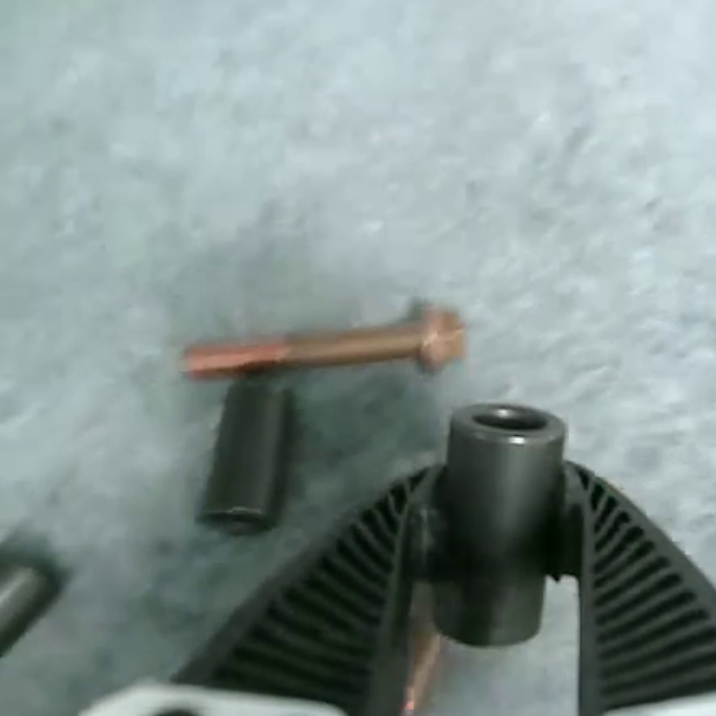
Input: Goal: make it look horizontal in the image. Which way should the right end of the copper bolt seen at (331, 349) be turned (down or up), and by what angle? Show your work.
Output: Ends: right (464, 337); left (182, 361)
Result: turn it down by 5 degrees
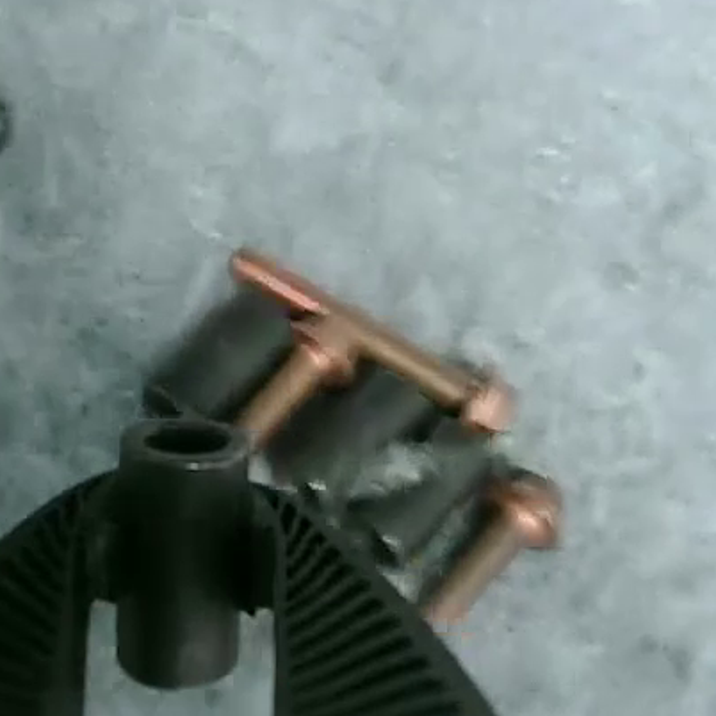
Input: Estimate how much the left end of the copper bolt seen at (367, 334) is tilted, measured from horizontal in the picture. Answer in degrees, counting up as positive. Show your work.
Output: Ends: left (233, 254); right (510, 419)
Result: 31
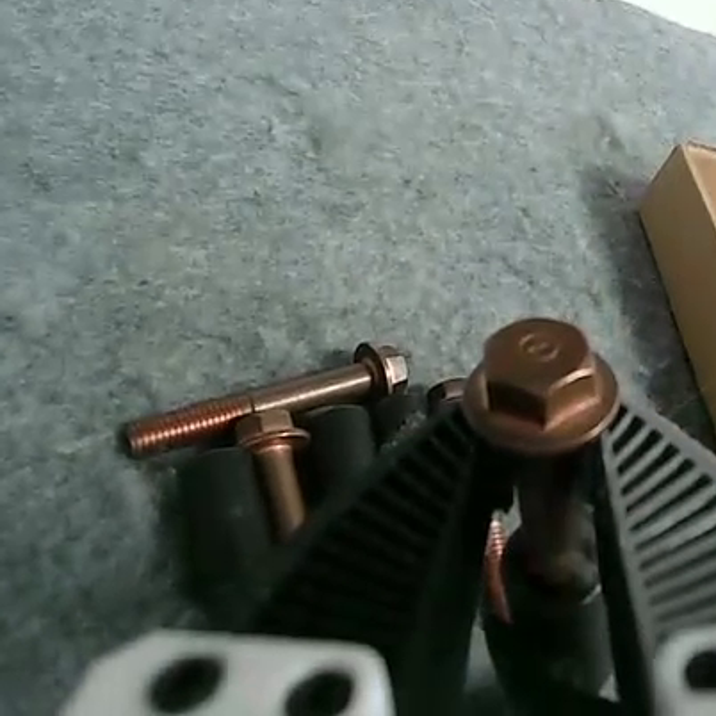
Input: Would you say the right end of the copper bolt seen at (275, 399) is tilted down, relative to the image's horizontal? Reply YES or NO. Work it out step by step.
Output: Ends: right (407, 363); left (125, 440)
Result: NO
